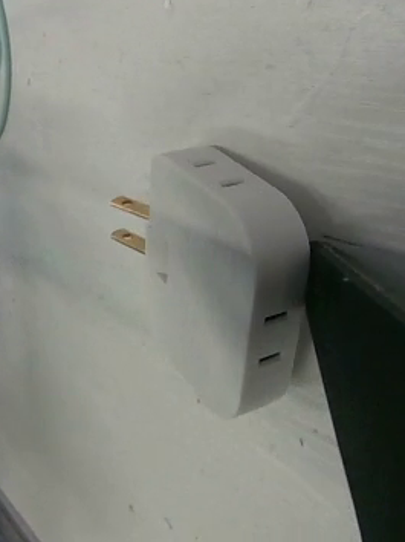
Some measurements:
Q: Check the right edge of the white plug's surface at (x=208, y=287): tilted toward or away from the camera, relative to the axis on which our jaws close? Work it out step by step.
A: Normal (right, down, forward): (-0.83, 0.22, -0.51)
Line between the fingertips: (1.00, 0.00, 0.08)
Result: toward
